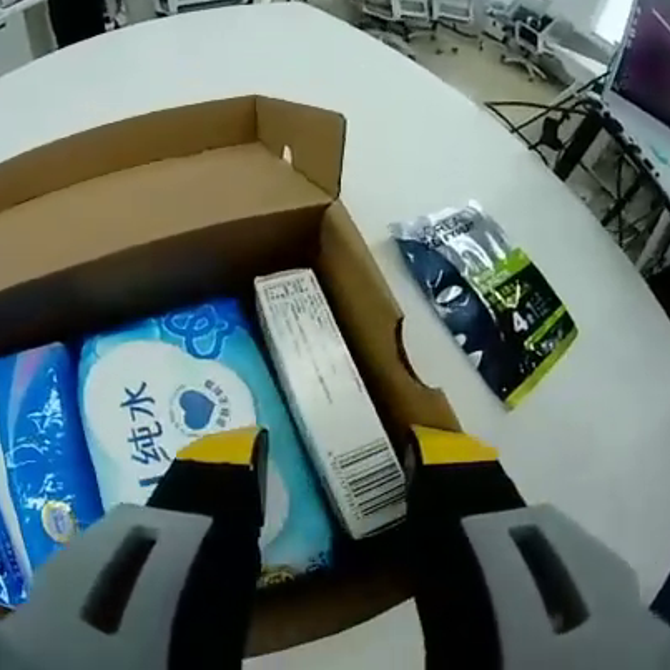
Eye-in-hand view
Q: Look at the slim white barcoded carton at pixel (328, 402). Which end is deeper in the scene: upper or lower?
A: the upper end
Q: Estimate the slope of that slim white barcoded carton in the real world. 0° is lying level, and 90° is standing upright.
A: 2 deg
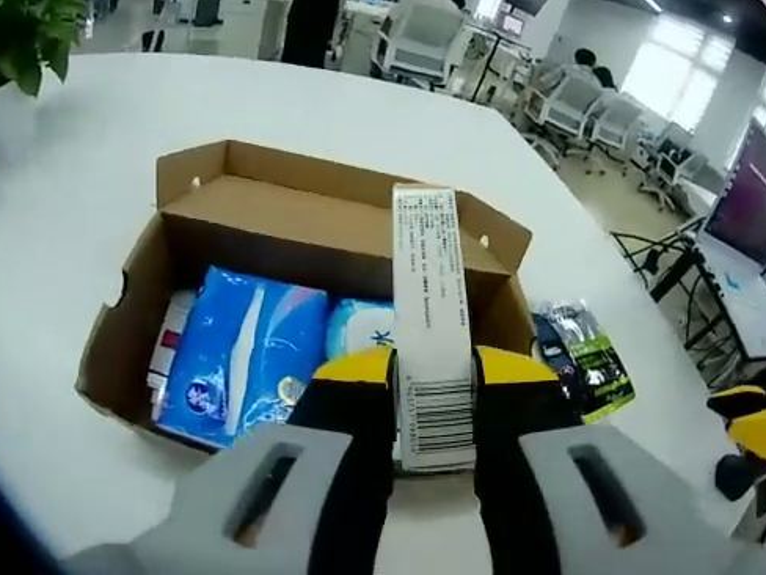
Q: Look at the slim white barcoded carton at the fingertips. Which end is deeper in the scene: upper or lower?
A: the upper end
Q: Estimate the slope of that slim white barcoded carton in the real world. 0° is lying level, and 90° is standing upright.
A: 22 deg
